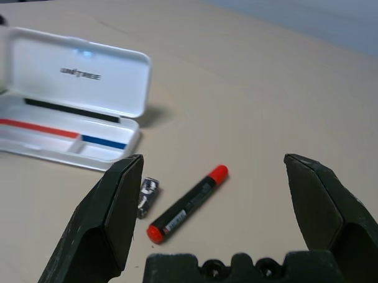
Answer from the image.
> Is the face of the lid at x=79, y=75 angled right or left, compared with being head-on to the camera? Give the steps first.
Normal (right, down, forward): [-0.09, 0.17, -0.98]
Result: left
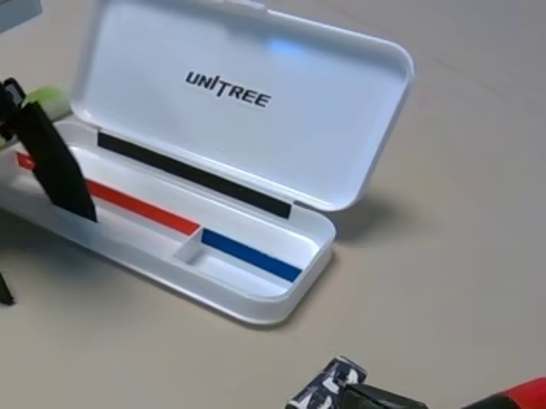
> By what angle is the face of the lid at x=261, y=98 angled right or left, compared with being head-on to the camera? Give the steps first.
Normal (right, down, forward): [-0.29, -0.02, -0.96]
Result: left by 19 degrees
